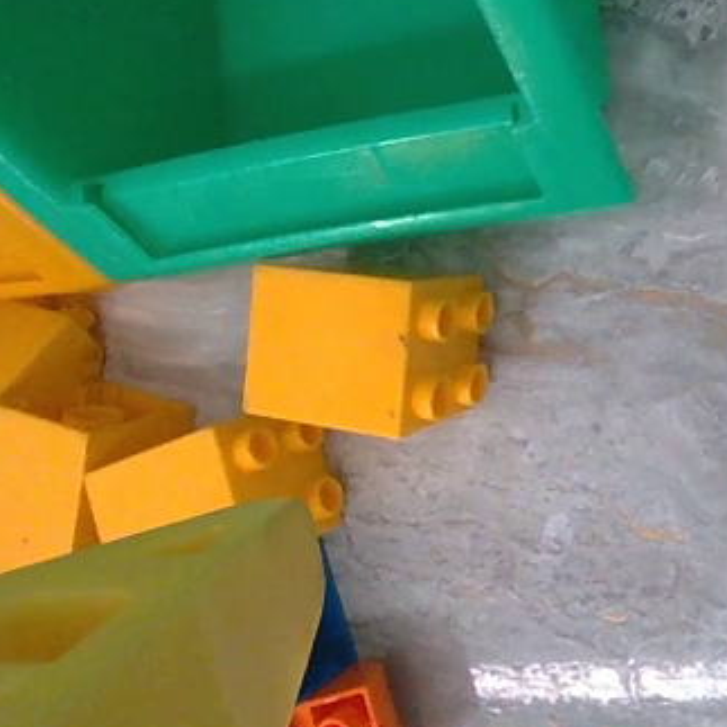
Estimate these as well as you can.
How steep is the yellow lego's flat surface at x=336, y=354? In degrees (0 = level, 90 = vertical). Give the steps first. Normal (right, down, forward): [-0.56, 0.15, -0.81]
Up: [-0.57, 0.13, -0.81]
Result: 1 degree
